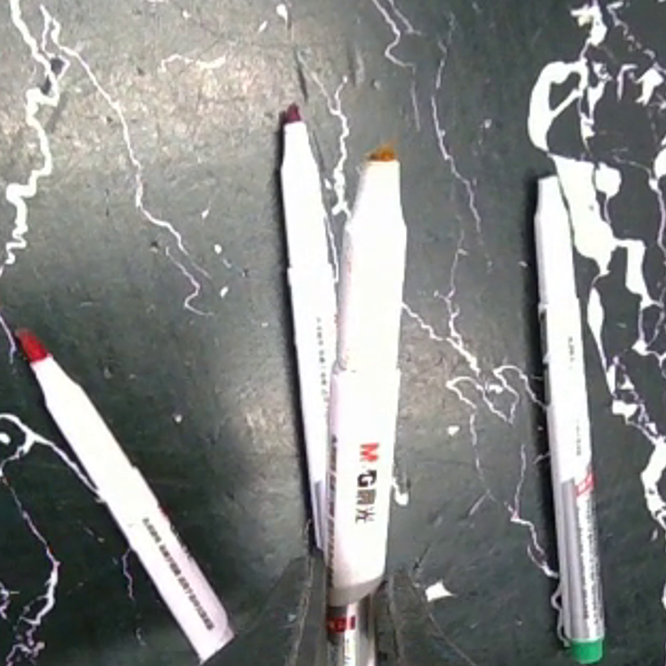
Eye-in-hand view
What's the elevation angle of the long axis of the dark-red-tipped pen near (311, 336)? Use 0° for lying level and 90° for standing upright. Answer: 1 degree
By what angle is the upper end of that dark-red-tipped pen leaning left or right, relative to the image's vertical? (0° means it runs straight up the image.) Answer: Left by 3 degrees
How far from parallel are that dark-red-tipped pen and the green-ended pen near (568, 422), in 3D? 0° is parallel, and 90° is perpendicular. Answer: 6 degrees
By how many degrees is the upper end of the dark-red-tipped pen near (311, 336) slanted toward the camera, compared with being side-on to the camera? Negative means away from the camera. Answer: 5
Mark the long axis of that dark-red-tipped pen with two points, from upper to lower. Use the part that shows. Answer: (298, 107) and (324, 549)
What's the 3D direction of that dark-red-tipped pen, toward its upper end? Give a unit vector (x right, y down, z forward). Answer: [-0.05, -1.00, -0.08]
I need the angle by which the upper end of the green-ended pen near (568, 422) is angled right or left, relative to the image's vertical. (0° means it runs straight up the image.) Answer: Left by 4 degrees
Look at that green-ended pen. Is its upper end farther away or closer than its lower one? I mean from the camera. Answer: Closer
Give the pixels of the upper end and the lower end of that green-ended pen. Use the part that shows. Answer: (548, 176) and (586, 663)
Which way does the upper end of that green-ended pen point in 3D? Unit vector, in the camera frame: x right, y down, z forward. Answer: [-0.15, -0.98, -0.11]
